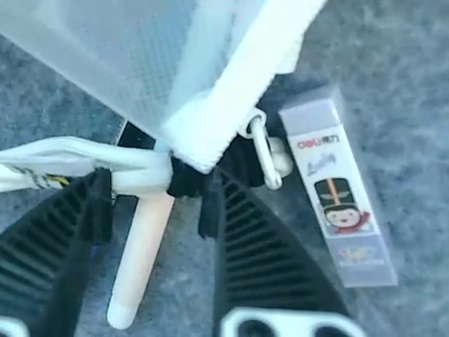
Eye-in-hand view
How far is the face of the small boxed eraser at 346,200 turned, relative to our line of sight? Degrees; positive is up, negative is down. -29
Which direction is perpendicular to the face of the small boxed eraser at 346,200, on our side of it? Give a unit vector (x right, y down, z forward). [-0.32, 0.43, -0.84]
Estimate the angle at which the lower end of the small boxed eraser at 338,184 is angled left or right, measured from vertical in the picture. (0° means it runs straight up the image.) 20 degrees right
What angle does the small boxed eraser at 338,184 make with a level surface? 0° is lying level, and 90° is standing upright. 1 degree
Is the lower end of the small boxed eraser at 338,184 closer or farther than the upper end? farther
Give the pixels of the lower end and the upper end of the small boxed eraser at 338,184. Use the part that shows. 375,288 and 305,93
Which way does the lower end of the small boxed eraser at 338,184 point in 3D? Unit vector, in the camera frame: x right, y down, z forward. [0.33, 0.88, 0.33]
